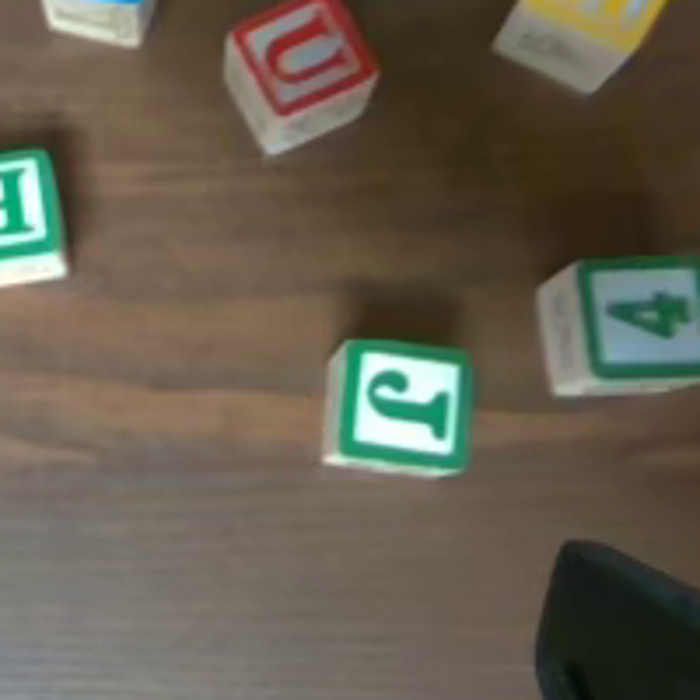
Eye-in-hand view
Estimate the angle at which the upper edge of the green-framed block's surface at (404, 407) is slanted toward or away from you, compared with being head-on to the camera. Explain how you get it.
Normal (right, down, forward): x=0.13, y=-0.14, z=-0.98
Result: 6 deg away from me
